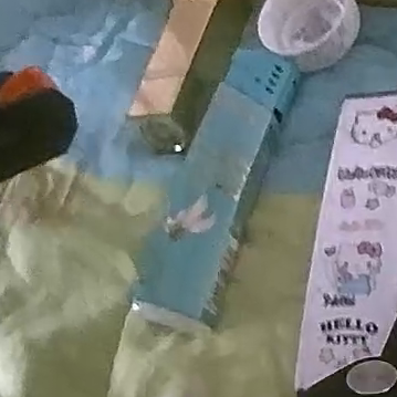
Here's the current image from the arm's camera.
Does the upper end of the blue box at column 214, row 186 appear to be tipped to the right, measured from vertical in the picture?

yes

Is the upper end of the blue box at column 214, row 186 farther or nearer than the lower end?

farther

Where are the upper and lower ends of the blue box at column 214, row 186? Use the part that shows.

column 274, row 49 and column 164, row 326

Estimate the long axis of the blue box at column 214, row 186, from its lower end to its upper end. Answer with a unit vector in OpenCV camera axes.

(0.38, -0.86, 0.33)

